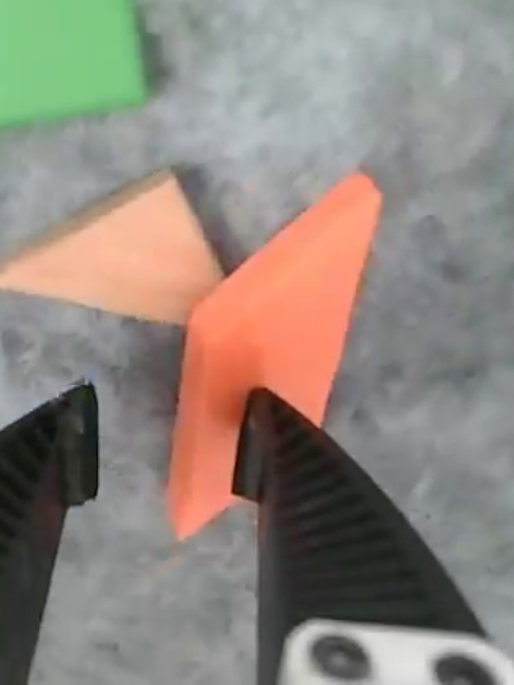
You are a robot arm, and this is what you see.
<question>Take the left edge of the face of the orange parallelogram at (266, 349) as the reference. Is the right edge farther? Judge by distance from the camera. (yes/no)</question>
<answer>yes</answer>
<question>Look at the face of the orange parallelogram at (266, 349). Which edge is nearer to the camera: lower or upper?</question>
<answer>upper</answer>
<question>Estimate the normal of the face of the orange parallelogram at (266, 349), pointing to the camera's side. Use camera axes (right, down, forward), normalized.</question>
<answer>x=0.50, y=0.50, z=-0.71</answer>
